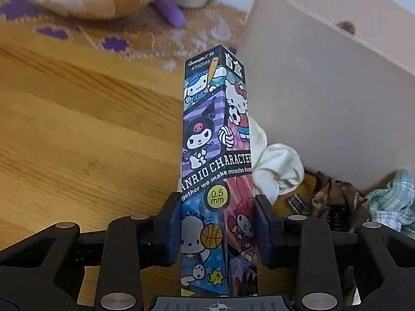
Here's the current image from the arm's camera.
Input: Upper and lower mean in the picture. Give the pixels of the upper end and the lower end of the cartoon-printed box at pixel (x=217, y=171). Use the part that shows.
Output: (x=215, y=46) and (x=219, y=296)
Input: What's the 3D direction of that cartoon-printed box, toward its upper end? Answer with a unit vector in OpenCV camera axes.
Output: x=0.00, y=-0.92, z=0.40
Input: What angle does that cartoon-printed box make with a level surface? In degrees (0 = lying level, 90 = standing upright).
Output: 17 degrees
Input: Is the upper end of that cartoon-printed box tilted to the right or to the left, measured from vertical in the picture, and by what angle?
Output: left by 1 degree
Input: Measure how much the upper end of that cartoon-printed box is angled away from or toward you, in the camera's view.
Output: away by 24 degrees
